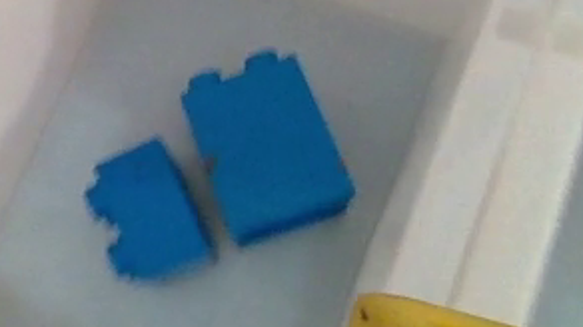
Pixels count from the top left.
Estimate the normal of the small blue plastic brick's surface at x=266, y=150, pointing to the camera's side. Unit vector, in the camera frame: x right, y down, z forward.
[0.01, -0.22, -0.97]

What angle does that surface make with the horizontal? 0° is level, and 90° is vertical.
1 degree

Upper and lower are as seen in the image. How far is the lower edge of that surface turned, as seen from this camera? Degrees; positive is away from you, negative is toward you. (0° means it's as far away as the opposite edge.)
-14

